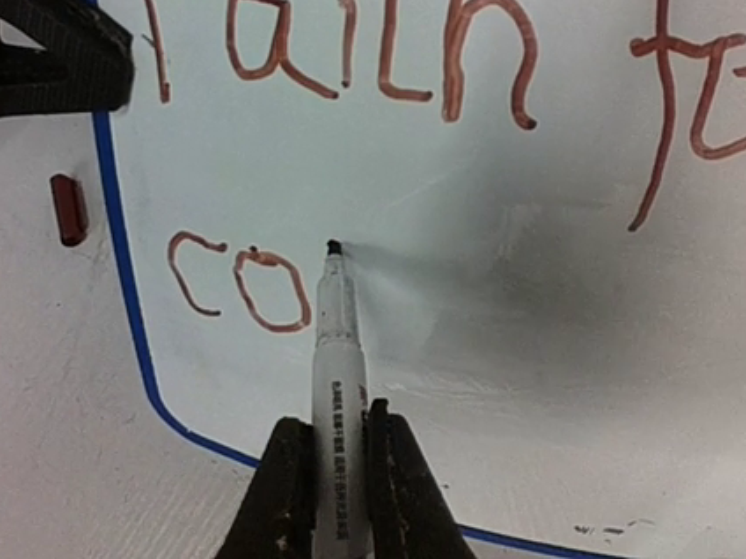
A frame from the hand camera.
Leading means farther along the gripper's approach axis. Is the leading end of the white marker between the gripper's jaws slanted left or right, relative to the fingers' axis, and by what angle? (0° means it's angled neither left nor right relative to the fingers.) left by 1 degree
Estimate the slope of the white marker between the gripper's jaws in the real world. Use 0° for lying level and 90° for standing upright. 31 degrees
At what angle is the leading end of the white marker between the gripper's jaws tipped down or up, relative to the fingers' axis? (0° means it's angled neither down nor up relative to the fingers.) down by 2 degrees
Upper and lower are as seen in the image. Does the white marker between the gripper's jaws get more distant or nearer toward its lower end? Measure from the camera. nearer
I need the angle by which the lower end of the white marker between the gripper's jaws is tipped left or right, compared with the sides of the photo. right by 1 degree
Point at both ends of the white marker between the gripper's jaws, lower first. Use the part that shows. (342, 558) and (334, 241)
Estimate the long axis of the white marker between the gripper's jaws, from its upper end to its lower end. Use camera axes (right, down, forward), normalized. (0.07, 0.62, -0.78)
